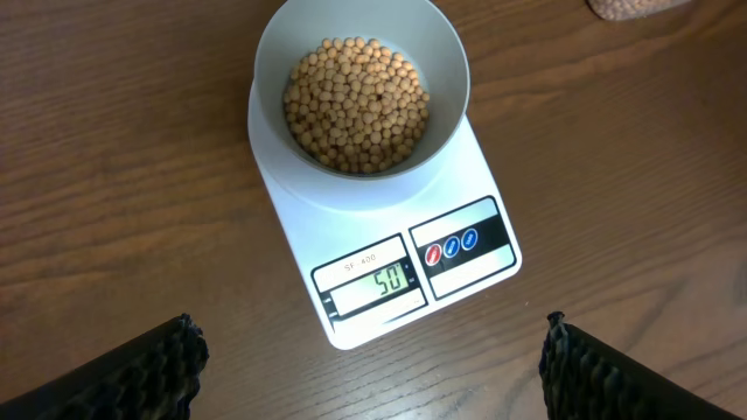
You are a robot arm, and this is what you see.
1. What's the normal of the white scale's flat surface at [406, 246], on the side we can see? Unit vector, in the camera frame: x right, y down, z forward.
x=0.14, y=-0.01, z=-0.99
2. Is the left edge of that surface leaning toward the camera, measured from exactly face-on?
yes
